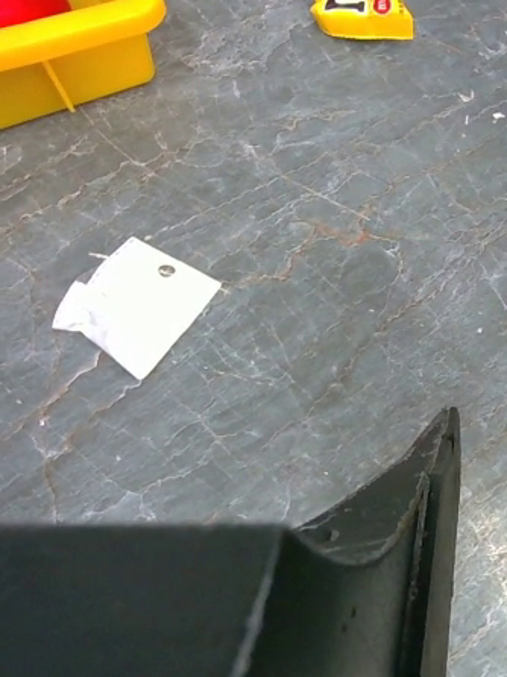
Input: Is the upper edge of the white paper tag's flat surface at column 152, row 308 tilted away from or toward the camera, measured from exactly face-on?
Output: Away from the camera.
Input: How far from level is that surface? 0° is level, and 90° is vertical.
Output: 11 deg.
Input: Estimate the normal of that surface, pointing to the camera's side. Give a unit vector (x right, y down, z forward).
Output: (0.11, -0.36, -0.92)
